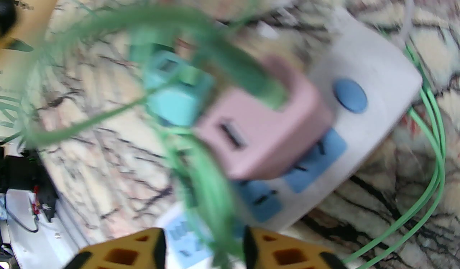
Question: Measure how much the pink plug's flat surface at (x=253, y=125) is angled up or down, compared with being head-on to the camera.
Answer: up by 13°

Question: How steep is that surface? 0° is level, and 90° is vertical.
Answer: 6°

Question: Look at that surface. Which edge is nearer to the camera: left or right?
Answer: right

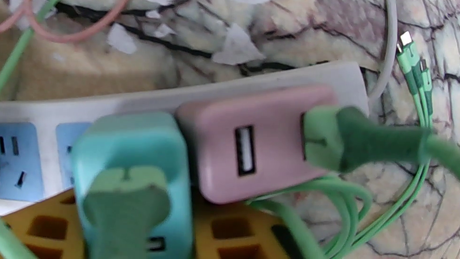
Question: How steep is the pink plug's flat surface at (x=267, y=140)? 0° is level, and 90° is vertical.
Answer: 1°

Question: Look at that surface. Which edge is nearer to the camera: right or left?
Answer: left

